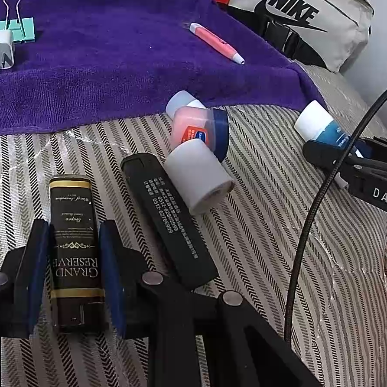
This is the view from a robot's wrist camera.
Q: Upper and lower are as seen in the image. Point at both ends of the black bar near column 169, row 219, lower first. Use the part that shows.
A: column 203, row 285 and column 131, row 154
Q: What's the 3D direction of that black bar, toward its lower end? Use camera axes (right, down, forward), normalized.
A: (0.53, 0.79, -0.32)
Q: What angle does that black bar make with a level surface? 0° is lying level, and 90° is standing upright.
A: 1°.
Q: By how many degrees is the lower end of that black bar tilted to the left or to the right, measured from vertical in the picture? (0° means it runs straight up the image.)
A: Right by 29°.
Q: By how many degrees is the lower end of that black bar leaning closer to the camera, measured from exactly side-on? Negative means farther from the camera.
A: 18
